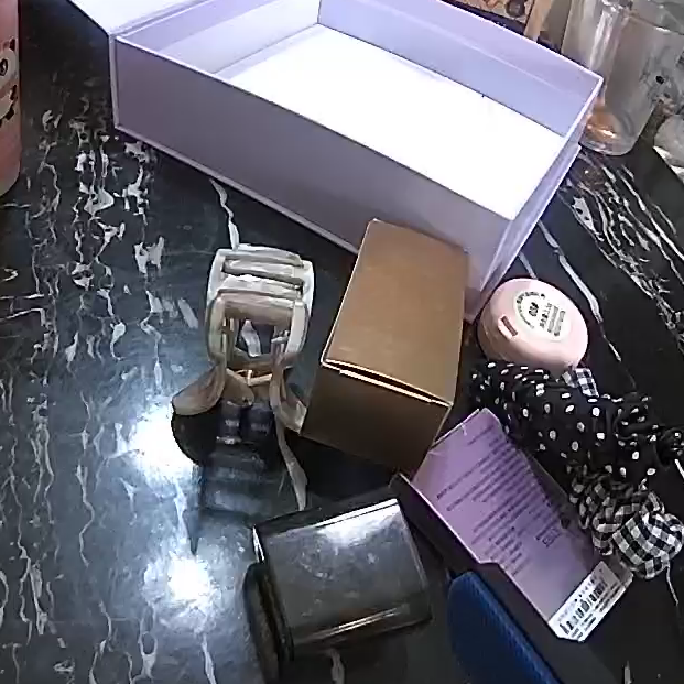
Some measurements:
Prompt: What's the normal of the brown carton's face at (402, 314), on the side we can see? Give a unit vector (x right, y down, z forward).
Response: [0.24, -0.74, -0.63]

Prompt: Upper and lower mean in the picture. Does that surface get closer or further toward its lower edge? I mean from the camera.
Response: closer

